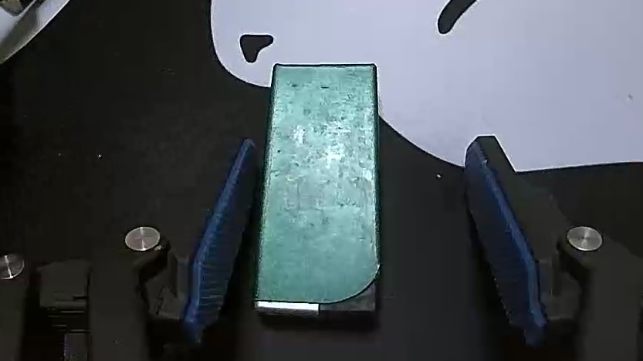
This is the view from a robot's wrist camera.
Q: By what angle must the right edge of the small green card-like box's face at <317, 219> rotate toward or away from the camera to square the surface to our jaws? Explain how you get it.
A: Normal (right, down, forward): (-0.08, -0.33, -0.94)
Line between the fingertips: (1.00, 0.02, -0.08)
Result: Turn it away from the camera by 1°
